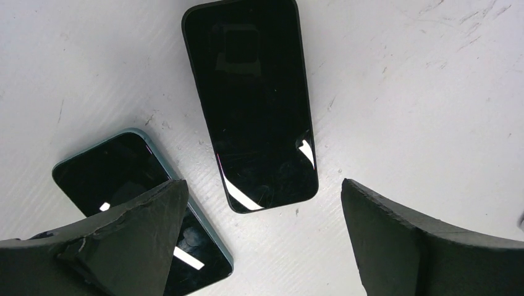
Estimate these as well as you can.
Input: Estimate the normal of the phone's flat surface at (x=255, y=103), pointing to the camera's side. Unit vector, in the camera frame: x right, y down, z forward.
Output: [0.12, 0.33, -0.94]
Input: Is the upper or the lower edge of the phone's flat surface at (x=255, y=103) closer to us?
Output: the upper edge
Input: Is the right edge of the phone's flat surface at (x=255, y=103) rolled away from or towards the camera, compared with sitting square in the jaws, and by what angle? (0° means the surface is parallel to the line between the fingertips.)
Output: away from the camera by 8 degrees
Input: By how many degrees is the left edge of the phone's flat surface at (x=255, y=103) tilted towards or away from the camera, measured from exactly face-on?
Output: towards the camera by 6 degrees
